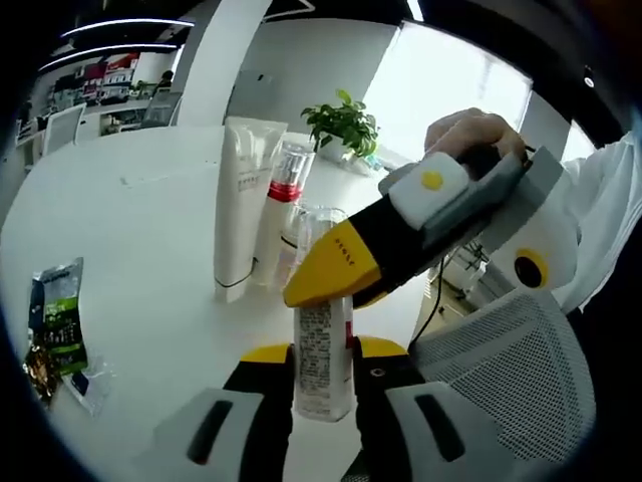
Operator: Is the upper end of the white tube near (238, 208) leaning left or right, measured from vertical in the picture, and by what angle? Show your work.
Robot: Ends: upper (259, 117); lower (229, 301)
Result: 9 degrees right
